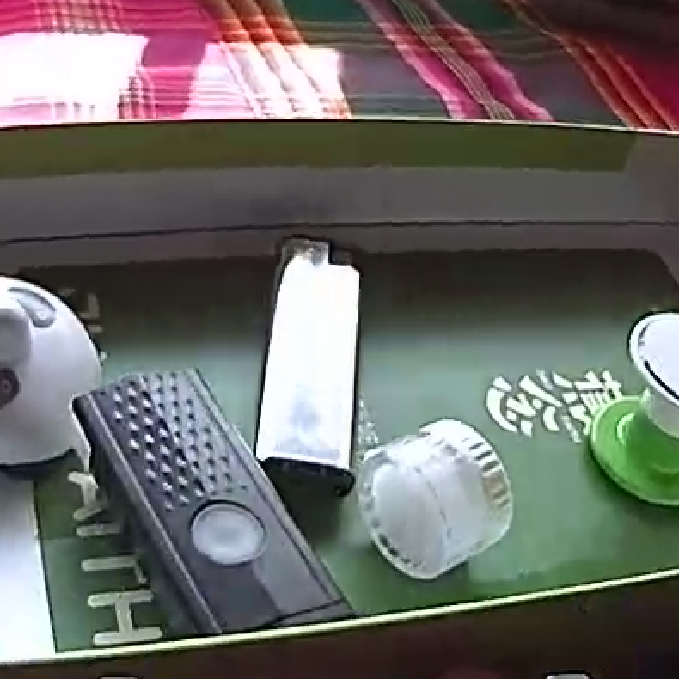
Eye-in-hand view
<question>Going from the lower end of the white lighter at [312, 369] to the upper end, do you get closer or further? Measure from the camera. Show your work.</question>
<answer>Ends: upper [326, 238]; lower [297, 499]
Axis, lower to upper (right, down, forward): [0.06, -0.68, 0.73]
Result: Further.</answer>
